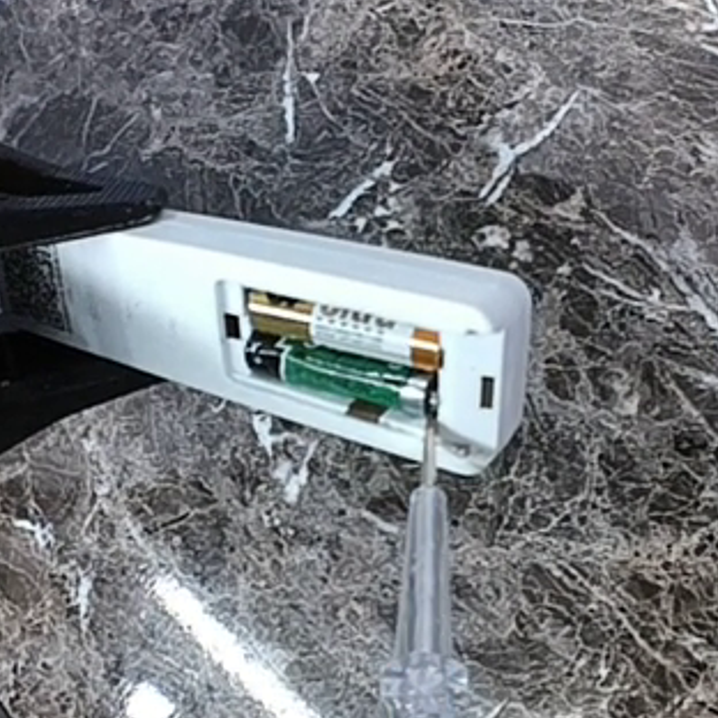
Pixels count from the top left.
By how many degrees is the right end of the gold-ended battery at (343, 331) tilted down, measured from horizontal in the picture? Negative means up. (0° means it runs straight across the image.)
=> 12
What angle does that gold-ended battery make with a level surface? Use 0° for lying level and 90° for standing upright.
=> 3°
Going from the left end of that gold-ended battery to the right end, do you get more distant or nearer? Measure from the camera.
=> nearer
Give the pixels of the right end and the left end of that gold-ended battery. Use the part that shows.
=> (444, 352) and (243, 310)
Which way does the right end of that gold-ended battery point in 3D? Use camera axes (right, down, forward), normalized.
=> x=0.86, y=0.19, z=-0.47
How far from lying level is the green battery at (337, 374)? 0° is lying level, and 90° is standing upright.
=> 2°
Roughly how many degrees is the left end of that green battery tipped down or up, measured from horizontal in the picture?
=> 15° up
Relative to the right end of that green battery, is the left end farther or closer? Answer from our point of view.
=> farther
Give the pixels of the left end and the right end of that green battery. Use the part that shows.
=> (245, 350) and (429, 398)
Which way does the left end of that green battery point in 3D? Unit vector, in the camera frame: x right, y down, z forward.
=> x=-0.87, y=-0.22, z=0.45
